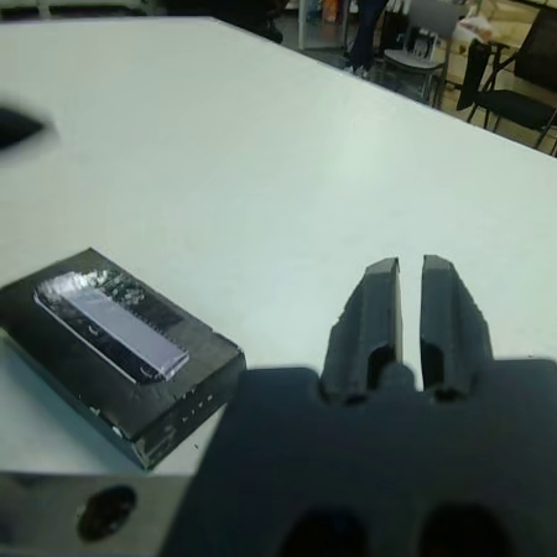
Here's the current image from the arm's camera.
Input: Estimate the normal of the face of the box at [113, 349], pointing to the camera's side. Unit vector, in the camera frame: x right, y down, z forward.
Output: [-0.02, -0.74, -0.67]
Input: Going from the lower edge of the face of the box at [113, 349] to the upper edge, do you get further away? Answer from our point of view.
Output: yes
